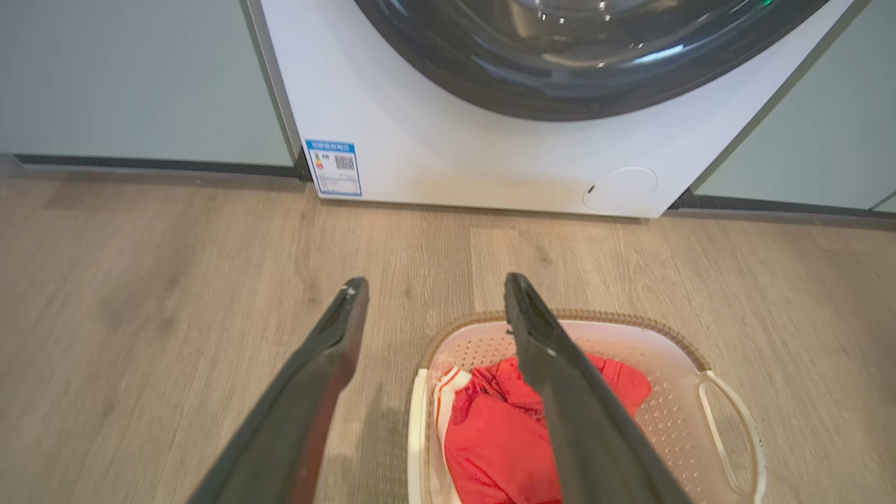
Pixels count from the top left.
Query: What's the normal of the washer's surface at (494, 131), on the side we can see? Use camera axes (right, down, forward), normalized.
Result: (0.00, 0.86, -0.52)
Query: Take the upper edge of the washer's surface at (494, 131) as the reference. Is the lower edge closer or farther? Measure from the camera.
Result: farther
